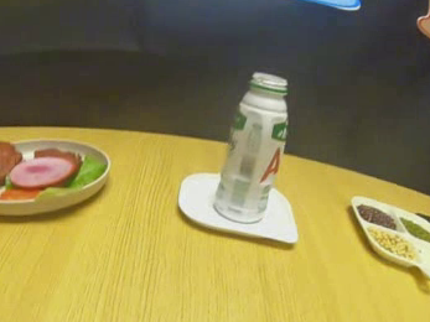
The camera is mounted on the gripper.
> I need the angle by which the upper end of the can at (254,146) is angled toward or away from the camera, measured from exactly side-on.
Toward by 19 degrees.
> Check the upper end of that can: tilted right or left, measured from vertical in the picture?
Right.
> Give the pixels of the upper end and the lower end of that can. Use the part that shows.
(268,73) and (235,221)
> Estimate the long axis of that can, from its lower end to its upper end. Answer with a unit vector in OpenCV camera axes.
(0.16, -0.92, -0.36)
